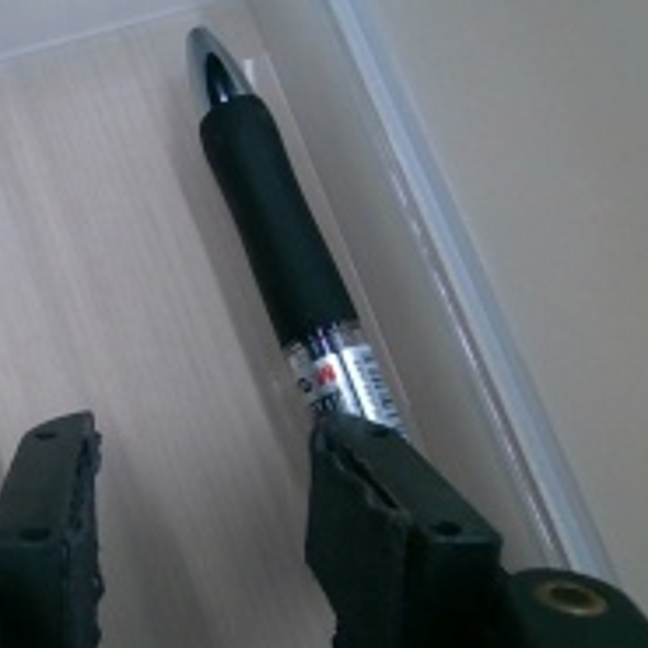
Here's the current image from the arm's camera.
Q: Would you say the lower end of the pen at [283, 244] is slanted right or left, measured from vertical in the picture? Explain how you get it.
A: Ends: lower [364, 446]; upper [195, 29]
Result: Right.
